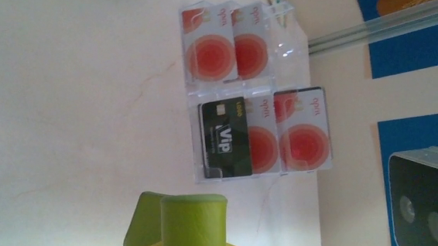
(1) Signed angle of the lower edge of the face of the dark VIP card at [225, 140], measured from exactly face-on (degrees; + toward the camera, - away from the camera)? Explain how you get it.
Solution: Normal (right, down, forward): [-0.20, -0.14, -0.97]
Result: 5
